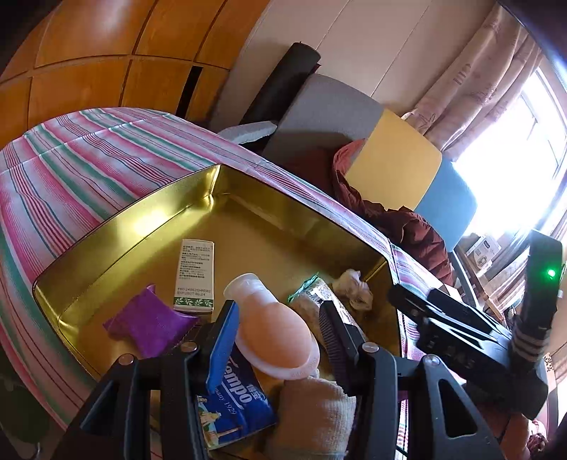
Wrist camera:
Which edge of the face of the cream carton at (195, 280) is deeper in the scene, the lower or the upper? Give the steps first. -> Normal (right, down, forward): (0.36, -0.73, -0.59)
Result: The upper edge.
